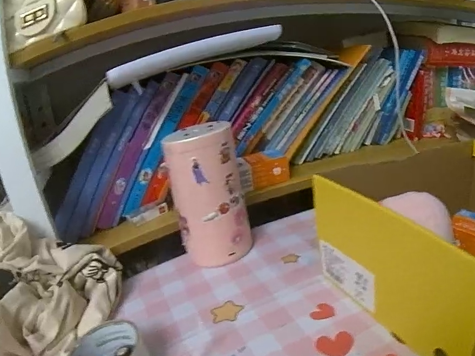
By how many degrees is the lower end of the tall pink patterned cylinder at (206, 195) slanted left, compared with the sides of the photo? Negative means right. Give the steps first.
Ends: lower (221, 265); upper (194, 125)
Result: -11

